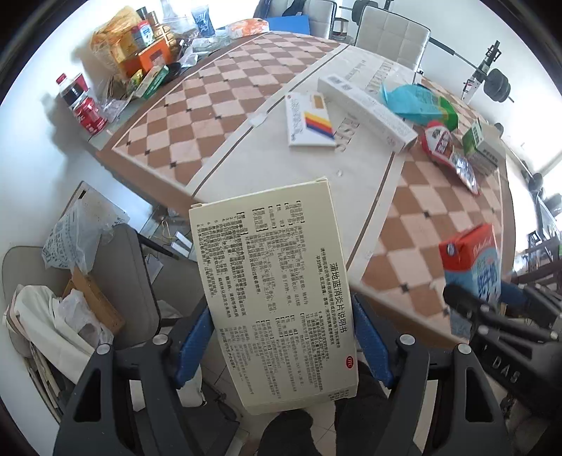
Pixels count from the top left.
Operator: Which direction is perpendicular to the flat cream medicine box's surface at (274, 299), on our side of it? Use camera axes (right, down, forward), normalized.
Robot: x=0.01, y=-0.05, z=-1.00
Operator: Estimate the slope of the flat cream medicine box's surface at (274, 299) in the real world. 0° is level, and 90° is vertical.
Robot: 18 deg
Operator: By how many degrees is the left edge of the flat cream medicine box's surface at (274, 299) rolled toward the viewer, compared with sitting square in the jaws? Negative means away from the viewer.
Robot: 0
